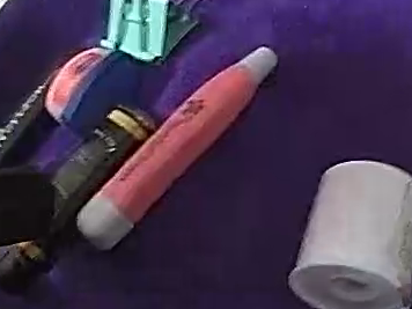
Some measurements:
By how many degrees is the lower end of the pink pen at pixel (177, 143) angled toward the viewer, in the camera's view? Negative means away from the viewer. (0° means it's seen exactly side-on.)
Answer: 11
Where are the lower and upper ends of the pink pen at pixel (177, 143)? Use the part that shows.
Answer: (88, 241) and (273, 51)
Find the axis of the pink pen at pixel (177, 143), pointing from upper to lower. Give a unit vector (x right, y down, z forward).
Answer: [-0.69, 0.69, -0.20]
